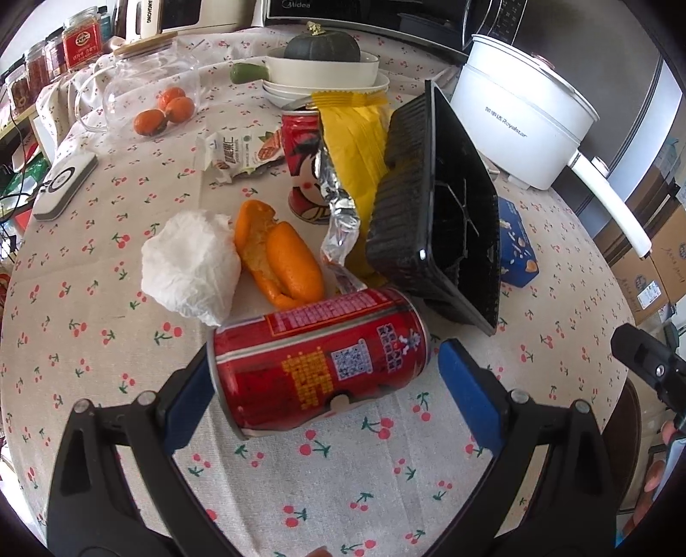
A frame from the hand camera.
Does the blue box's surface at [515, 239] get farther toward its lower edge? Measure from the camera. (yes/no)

No

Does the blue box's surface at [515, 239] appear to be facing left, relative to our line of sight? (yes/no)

No

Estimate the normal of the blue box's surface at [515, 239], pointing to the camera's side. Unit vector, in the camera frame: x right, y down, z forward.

(0.19, -0.54, -0.82)

